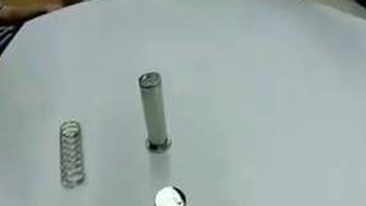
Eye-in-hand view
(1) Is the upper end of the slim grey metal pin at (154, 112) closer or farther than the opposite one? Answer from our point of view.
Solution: closer
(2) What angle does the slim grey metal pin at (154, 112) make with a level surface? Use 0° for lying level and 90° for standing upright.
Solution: 87°
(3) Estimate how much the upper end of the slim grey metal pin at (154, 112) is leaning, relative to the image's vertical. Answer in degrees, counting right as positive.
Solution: -8
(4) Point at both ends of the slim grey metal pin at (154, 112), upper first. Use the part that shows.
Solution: (148, 72) and (160, 152)
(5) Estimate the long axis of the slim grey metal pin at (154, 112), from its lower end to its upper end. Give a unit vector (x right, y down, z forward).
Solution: [-0.01, -0.73, -0.68]
